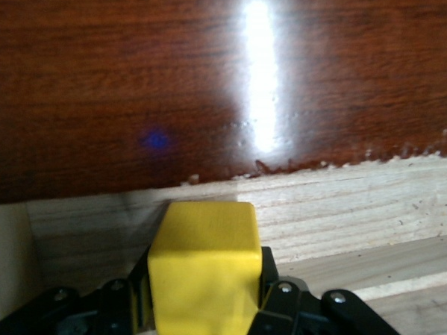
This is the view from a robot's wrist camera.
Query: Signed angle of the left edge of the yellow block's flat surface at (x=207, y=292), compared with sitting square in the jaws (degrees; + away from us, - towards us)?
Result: 0
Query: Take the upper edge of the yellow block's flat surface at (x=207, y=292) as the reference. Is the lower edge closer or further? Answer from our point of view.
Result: Further.
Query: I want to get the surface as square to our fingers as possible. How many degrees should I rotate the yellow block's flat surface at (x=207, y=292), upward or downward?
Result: Turn it 9 degrees upward.
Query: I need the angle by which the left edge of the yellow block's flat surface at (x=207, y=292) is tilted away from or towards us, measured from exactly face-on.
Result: 4 degrees away from us.
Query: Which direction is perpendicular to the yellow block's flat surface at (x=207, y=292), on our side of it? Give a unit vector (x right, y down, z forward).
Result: [-0.01, 0.30, -0.95]
